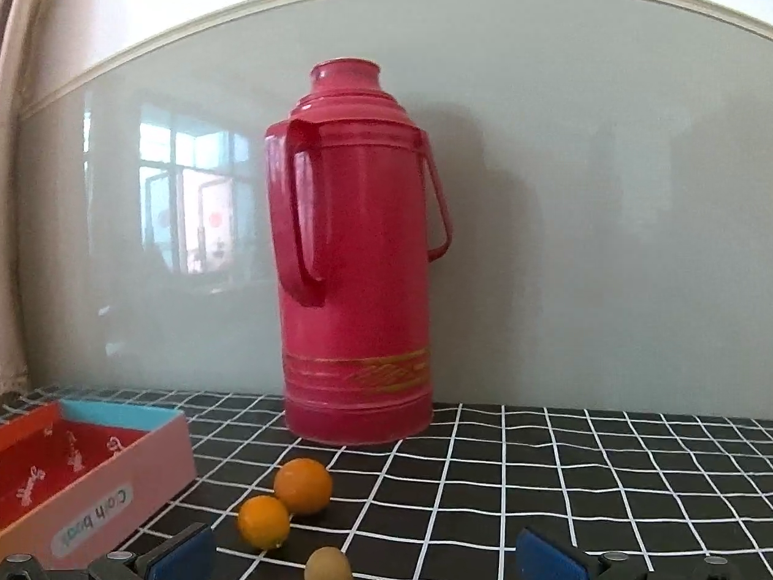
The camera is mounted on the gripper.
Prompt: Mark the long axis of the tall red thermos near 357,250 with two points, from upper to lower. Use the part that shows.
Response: 362,58 and 353,445

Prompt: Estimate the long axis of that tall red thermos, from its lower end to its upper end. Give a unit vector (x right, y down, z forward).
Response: (0.04, -1.00, -0.09)

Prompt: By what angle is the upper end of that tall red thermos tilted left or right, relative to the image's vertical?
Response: Right by 1 degree

